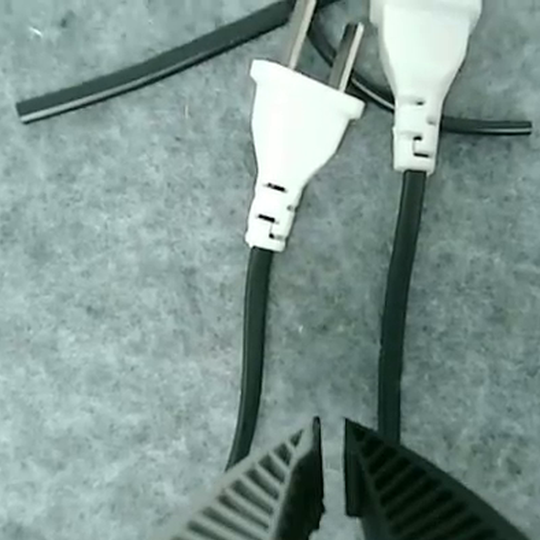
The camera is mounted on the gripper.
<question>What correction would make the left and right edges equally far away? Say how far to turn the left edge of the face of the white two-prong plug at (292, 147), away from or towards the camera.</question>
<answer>turn it away from the camera by 2 degrees</answer>
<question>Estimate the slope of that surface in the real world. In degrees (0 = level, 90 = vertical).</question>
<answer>17 degrees</answer>
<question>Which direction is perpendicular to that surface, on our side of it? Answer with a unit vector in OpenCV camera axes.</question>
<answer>x=-0.01, y=0.27, z=-0.96</answer>
